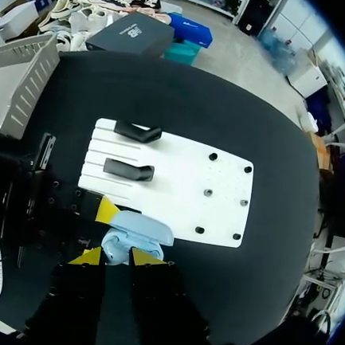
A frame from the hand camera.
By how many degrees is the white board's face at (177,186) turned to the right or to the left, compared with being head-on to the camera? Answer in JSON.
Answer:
{"direction": "right", "degrees": 17}
